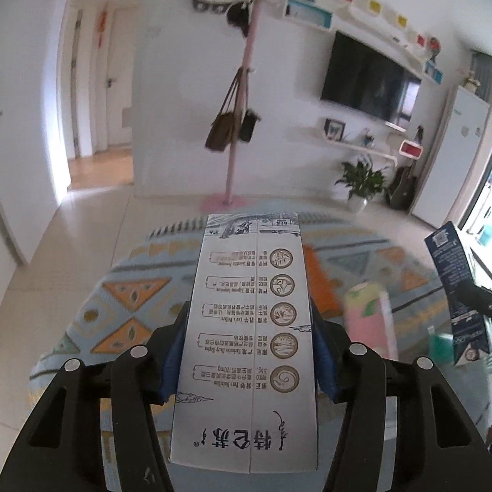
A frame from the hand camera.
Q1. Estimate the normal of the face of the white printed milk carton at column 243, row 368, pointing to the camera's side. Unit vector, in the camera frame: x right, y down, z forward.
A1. x=-0.03, y=-0.68, z=-0.73

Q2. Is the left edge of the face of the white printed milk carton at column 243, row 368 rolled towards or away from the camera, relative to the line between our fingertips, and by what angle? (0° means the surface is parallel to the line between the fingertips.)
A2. 2 degrees away from the camera

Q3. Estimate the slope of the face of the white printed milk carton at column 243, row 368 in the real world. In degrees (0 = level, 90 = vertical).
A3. 10 degrees

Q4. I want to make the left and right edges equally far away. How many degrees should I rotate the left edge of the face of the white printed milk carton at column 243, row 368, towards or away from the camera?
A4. turn it 2 degrees towards the camera

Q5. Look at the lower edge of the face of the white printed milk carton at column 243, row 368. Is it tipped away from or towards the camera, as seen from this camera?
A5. towards the camera

